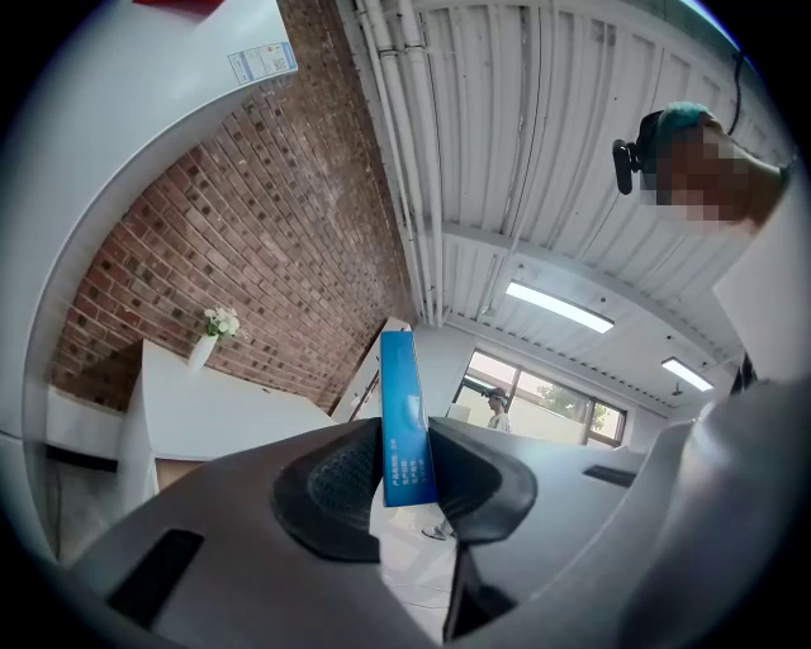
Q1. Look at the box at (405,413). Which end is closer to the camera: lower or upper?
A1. lower

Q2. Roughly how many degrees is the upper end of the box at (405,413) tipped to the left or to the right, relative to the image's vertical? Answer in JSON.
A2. {"direction": "left", "degrees": 4}

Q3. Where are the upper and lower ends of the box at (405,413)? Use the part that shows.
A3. (399,330) and (412,505)

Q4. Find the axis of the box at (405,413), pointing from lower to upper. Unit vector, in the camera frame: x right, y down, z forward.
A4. (-0.08, -0.80, 0.59)

